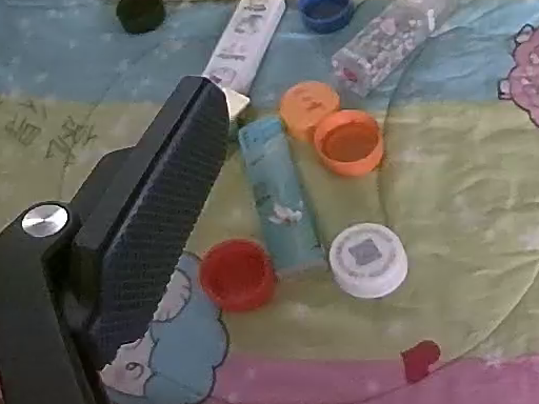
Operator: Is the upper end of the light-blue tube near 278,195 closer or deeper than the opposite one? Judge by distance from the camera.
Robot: Deeper
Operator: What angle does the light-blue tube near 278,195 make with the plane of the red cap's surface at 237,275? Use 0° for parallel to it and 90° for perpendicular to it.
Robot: 2 deg
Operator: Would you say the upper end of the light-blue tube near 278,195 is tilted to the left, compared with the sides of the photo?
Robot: Yes
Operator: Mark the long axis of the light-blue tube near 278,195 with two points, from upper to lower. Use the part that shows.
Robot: 256,116 and 301,273
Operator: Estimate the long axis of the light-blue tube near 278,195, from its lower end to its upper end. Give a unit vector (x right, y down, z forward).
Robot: x=-0.20, y=-0.82, z=0.54
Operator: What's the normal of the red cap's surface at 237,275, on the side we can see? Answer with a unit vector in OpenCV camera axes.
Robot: x=-0.29, y=-0.44, z=-0.85
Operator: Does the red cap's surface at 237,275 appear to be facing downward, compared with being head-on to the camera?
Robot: No
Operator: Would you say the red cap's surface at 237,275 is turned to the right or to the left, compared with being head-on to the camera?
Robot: To the left
